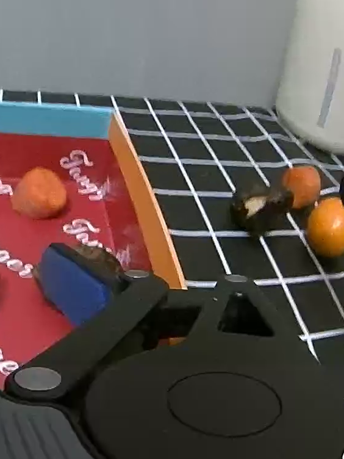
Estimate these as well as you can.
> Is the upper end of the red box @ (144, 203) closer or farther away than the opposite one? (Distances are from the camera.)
Farther away
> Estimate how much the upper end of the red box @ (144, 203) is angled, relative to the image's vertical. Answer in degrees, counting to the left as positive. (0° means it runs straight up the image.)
20
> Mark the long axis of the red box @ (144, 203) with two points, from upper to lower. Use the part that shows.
(109, 116) and (173, 292)
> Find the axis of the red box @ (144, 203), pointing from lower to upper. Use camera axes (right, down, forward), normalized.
x=-0.28, y=-0.63, z=0.72
